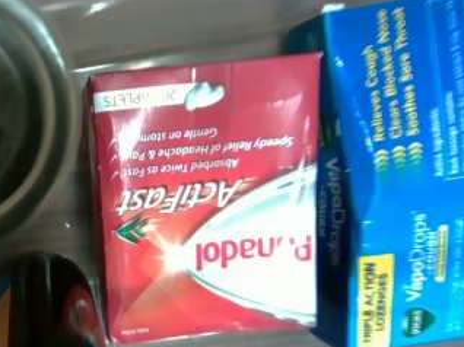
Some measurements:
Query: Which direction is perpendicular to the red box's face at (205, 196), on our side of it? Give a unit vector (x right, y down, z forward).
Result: [0.36, -0.01, -0.93]
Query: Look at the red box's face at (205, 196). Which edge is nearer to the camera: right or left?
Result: The left edge.
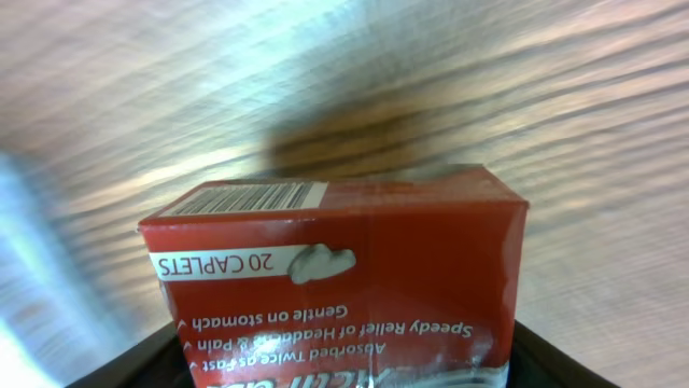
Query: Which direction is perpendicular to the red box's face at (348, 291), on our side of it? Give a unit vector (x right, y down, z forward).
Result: [0.00, 0.27, -0.96]
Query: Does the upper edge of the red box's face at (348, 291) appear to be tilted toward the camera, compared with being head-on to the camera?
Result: Yes.
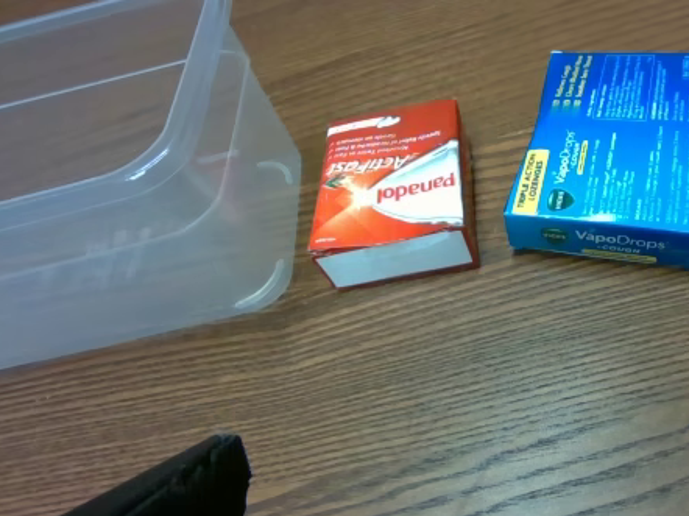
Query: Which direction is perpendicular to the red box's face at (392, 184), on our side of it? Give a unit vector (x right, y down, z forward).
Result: [-0.37, -0.57, -0.74]
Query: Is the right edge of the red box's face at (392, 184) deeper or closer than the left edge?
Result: Closer.
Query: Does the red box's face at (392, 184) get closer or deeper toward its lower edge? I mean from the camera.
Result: Closer.
